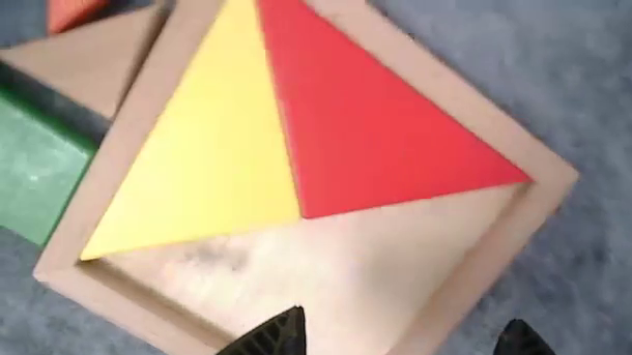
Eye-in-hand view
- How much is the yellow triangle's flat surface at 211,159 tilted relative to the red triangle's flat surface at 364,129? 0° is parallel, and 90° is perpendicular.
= 3 degrees
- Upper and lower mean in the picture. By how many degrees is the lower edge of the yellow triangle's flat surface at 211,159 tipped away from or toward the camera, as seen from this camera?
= away from the camera by 7 degrees
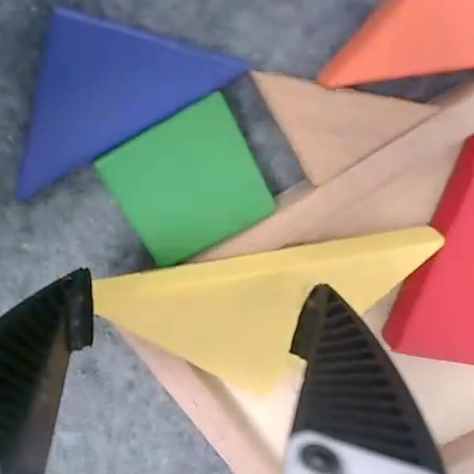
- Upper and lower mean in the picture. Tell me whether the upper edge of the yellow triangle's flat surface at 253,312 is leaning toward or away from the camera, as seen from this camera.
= toward the camera
